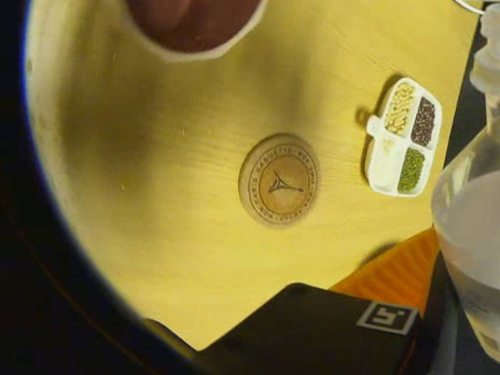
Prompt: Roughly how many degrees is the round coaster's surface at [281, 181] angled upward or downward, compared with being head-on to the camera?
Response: down by 15°

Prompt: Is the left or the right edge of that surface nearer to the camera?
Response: left

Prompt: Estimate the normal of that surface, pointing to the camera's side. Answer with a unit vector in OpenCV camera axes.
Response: (0.56, 0.22, -0.80)

